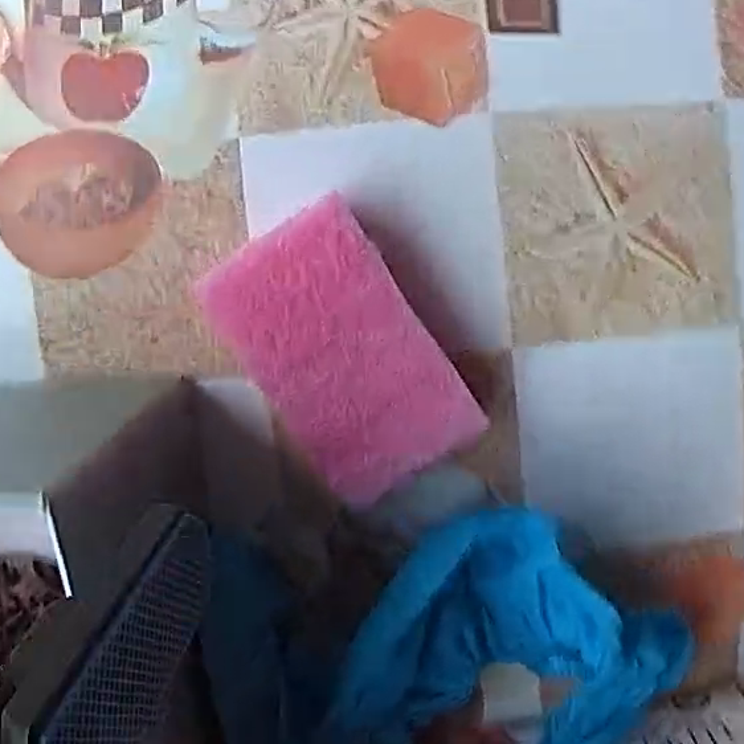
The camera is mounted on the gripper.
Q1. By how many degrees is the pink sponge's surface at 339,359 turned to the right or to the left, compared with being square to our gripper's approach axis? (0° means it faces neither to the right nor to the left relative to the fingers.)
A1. 7 degrees to the right.

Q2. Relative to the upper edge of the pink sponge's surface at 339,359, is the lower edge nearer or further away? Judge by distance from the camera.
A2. Further away.

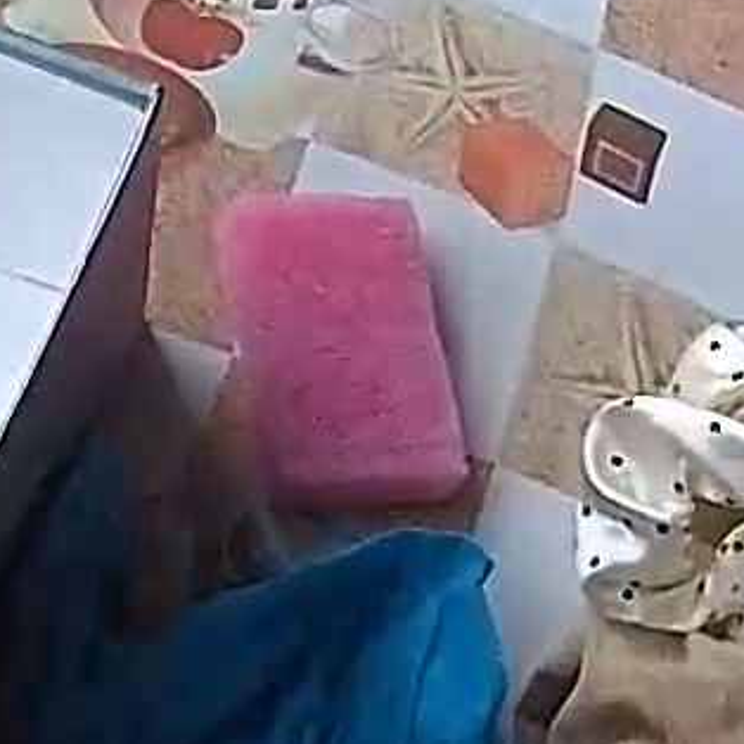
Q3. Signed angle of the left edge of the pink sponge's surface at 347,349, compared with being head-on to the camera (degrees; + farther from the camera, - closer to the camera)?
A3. -10

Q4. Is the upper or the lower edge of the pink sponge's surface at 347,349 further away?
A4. The upper edge.

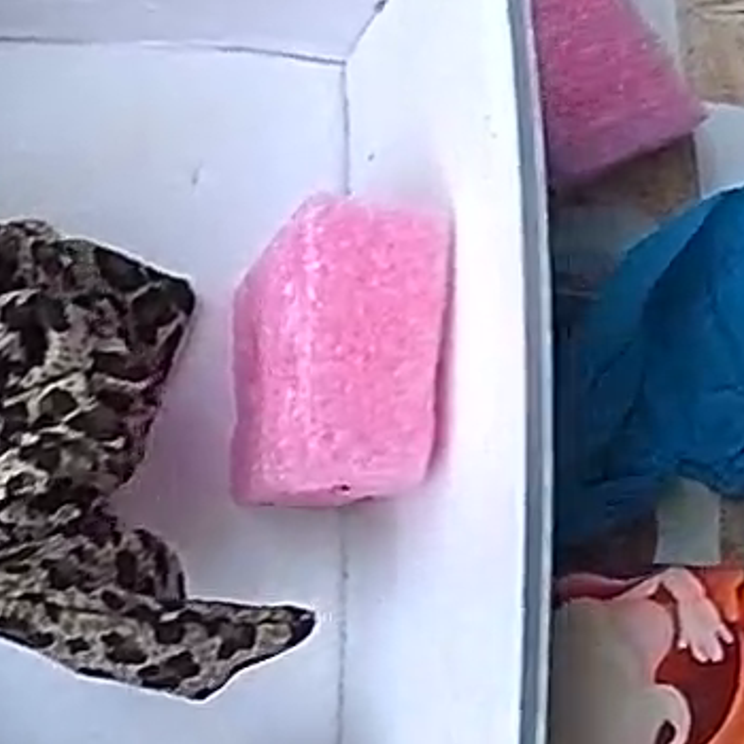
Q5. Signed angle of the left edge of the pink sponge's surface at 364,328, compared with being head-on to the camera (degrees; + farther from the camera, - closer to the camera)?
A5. -16

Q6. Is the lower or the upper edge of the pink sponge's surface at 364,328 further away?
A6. The upper edge.

